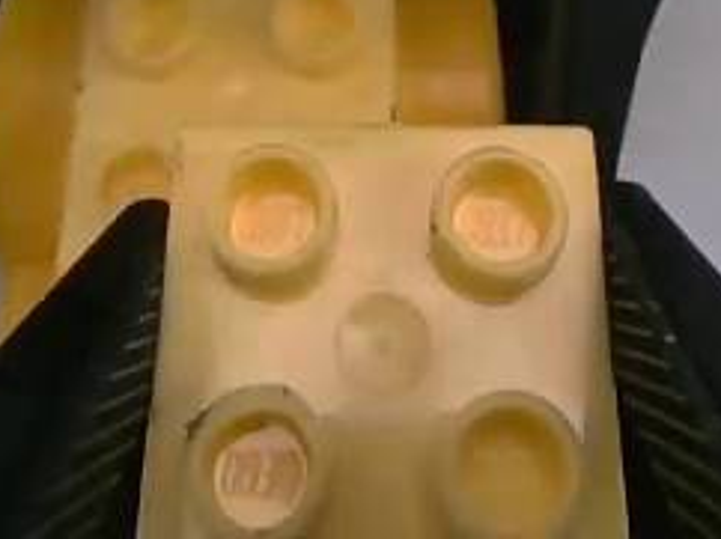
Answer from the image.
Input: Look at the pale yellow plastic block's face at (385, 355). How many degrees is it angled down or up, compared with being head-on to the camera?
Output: 6° up.
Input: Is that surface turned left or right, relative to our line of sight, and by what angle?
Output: 1° right.
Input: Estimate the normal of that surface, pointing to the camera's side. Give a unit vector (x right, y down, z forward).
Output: [0.00, -0.17, -0.99]
